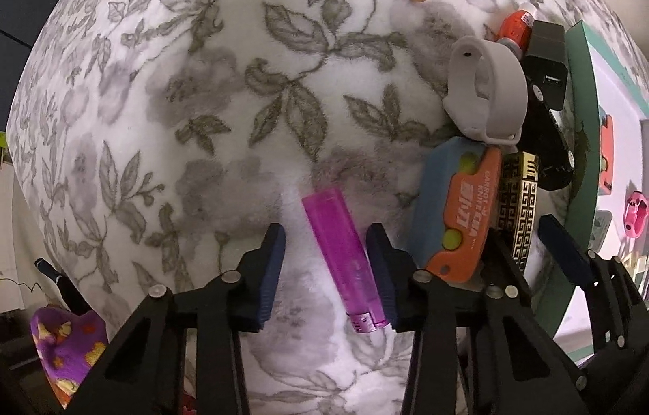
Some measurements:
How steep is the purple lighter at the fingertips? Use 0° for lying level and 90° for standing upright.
2 degrees
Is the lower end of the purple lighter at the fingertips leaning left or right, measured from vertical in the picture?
right
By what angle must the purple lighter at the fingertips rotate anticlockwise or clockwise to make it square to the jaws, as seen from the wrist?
turn it clockwise by 21 degrees
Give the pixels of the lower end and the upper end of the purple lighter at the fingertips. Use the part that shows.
[372, 331] and [321, 191]
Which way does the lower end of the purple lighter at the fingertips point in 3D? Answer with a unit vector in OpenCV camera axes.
[0.33, 0.94, 0.01]
